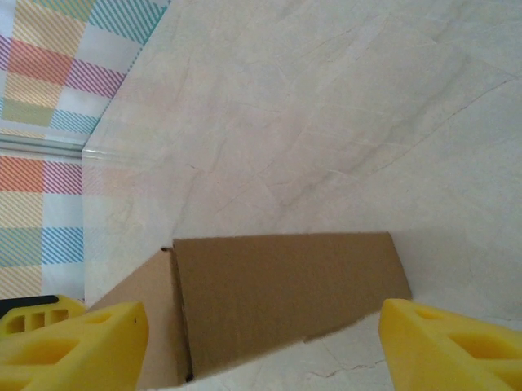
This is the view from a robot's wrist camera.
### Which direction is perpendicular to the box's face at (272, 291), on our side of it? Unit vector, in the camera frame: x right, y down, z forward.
x=0.62, y=-0.43, z=-0.66

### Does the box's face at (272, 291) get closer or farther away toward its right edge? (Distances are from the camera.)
farther away

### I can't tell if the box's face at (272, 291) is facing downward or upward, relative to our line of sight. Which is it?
upward

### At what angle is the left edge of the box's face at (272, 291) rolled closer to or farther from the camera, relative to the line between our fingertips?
39 degrees closer to the camera

